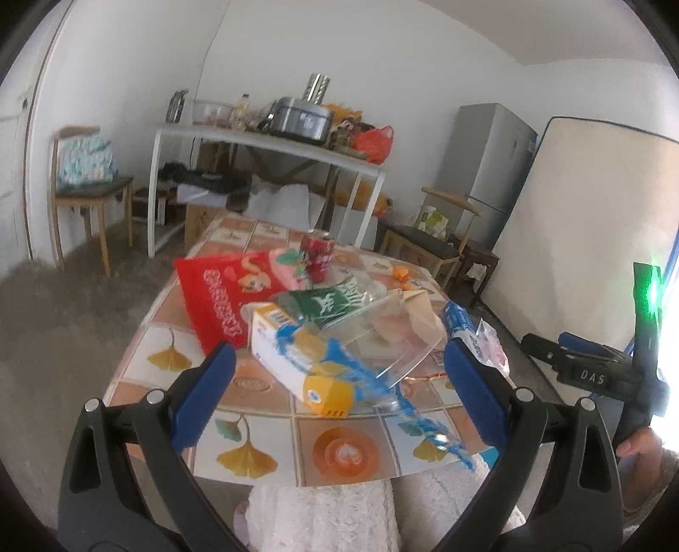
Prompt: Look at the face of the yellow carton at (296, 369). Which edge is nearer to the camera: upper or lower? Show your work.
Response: Normal (right, down, forward): [-0.59, 0.23, -0.77]
Result: upper

